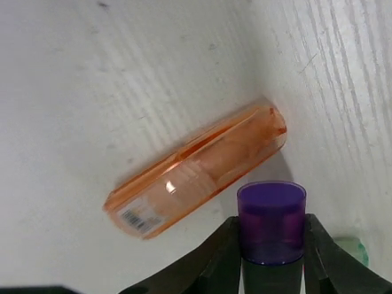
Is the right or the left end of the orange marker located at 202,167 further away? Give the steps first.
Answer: Ends: right 281,115; left 115,225
Axis, left to right (right, down, forward): [0.78, -0.54, -0.32]
Result: left
